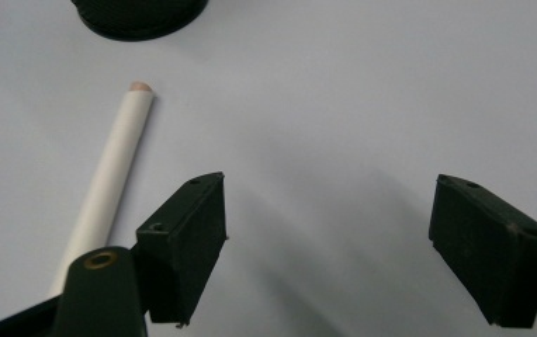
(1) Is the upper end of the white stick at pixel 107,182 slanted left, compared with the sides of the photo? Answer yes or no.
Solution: No.
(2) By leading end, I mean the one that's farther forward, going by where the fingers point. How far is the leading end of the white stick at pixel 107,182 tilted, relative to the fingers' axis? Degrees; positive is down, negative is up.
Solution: -48
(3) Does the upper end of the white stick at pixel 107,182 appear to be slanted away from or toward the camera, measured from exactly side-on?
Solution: Away.
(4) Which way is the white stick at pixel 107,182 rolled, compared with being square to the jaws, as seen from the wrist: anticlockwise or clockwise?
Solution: Clockwise.
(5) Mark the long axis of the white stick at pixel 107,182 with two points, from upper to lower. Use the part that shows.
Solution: 145,84 and 63,296
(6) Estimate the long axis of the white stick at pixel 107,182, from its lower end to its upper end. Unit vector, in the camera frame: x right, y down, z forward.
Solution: x=0.15, y=-0.91, z=0.39
